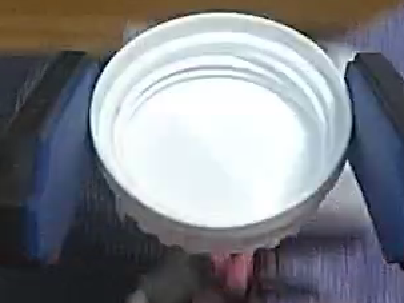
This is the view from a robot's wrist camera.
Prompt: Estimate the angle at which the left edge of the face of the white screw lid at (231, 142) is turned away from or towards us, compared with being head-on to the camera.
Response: Away by 2 deg

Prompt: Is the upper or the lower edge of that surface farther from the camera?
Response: Upper

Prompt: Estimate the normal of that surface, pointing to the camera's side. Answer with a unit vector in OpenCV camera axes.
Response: x=-0.05, y=-0.43, z=-0.90

